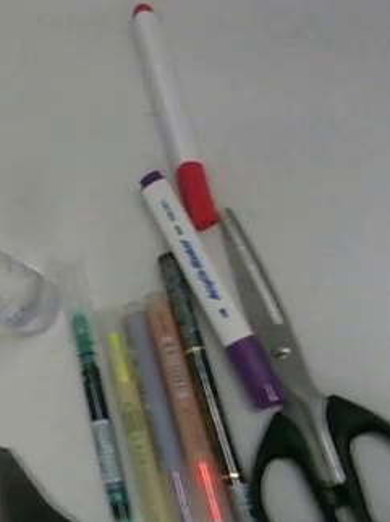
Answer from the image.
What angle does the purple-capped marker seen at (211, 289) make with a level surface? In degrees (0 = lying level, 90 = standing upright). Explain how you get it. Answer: Ends: upper (149, 173); lower (272, 406)
Axis, lower to upper (right, down, forward): x=-0.44, y=-0.83, z=0.36
Up: x=-0.24, y=-0.28, z=-0.93
Result: 0°.
